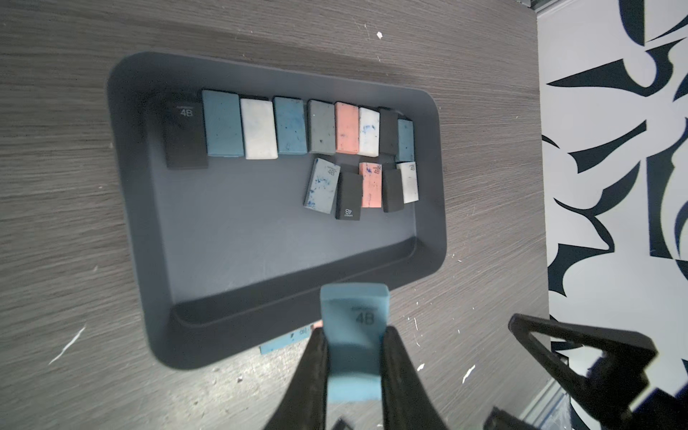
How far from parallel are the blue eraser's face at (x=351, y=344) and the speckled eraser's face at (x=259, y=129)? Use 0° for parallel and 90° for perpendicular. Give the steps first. Normal (right, down, forward): (0.01, 0.24, -0.97)
Other normal: (0.48, 0.05, -0.87)
Result: 30 degrees
